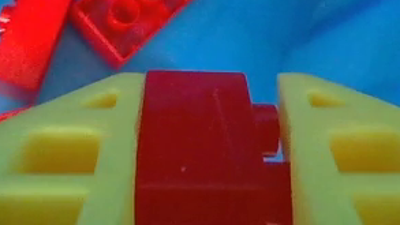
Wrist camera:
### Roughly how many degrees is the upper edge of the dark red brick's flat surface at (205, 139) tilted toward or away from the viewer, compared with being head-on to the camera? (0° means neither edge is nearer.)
Away by 47 degrees

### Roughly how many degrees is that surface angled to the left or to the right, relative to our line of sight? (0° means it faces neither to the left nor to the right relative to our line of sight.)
Right by 8 degrees

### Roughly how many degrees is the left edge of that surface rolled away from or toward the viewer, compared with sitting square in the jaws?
Toward by 6 degrees

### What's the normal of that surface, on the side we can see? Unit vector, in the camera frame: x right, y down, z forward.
(0.09, -0.76, -0.64)

